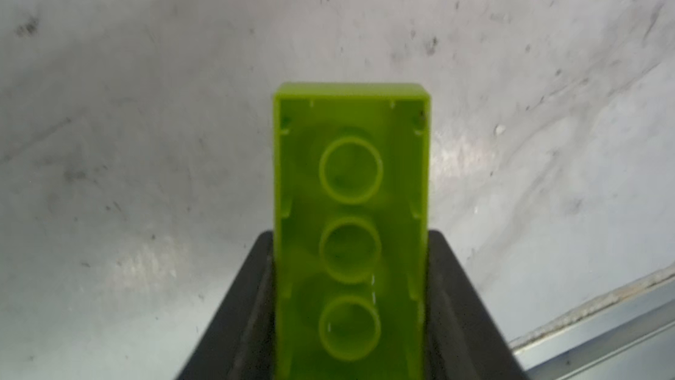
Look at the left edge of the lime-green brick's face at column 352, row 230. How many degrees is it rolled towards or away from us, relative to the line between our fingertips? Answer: away from us by 1°
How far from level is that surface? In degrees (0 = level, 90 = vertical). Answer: 13°
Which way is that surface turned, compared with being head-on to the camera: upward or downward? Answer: downward
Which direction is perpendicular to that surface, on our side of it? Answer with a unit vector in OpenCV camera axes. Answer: x=-0.01, y=0.28, z=-0.96
